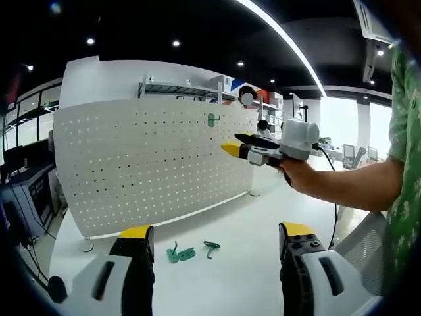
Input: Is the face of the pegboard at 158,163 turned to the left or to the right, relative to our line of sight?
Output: To the right
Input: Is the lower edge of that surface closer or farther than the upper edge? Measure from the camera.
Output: Farther
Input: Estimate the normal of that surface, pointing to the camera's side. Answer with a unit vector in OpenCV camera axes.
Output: x=0.58, y=0.18, z=-0.79
